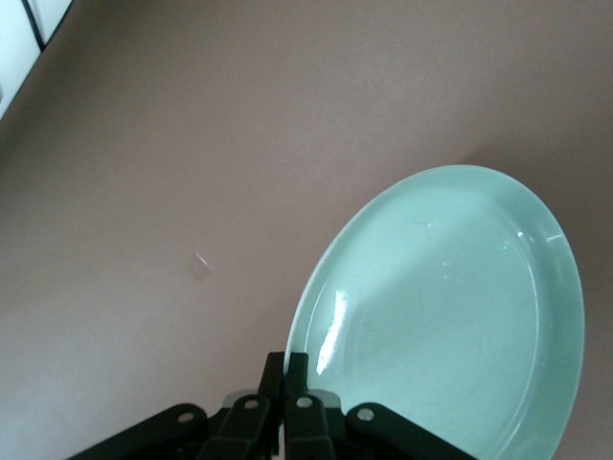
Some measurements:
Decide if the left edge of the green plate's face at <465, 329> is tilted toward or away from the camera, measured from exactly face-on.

toward

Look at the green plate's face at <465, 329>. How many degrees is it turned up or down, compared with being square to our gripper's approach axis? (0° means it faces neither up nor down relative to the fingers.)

down by 3°

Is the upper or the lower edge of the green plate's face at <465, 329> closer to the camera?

upper

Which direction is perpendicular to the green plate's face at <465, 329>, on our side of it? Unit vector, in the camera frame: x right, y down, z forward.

x=0.21, y=0.12, z=-0.97

